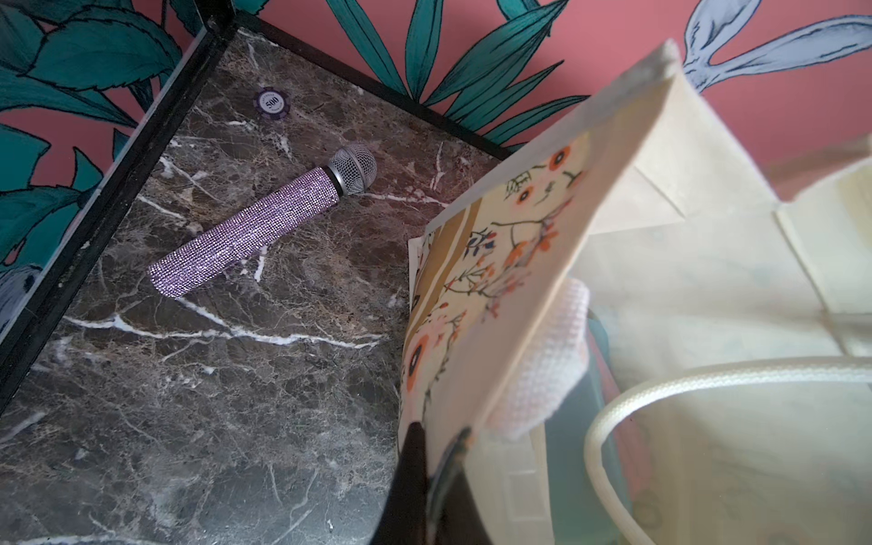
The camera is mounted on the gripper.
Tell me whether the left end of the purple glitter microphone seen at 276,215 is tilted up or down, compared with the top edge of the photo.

Down

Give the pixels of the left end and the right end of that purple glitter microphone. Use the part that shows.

155,288 and 373,157

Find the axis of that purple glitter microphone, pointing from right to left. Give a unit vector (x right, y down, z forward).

(-0.76, 0.57, -0.31)

